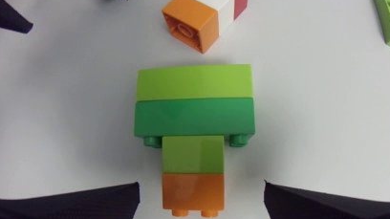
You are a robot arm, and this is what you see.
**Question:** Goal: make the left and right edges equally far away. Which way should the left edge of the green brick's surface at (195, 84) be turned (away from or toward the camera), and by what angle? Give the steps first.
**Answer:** Normal (right, down, forward): [-0.12, -0.23, -0.97]
Result: Turn it toward the camera by 7 degrees

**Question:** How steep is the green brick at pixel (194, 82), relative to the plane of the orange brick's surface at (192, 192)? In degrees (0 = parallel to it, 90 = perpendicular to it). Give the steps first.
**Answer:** Ends: right (251, 81); left (136, 85)
Axis, left to right (right, down, forward): [0.99, -0.02, -0.12]
Other normal: [-0.11, -0.20, -0.97]
Result: 1 degree

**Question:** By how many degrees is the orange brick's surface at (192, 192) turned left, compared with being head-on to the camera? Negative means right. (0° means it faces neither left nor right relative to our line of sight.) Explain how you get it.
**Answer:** Normal (right, down, forward): [-0.11, -0.20, -0.97]
Result: 7

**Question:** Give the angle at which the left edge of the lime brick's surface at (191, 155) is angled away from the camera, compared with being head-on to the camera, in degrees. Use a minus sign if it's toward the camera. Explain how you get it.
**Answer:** Normal (right, down, forward): [-0.12, -0.23, -0.97]
Result: 8

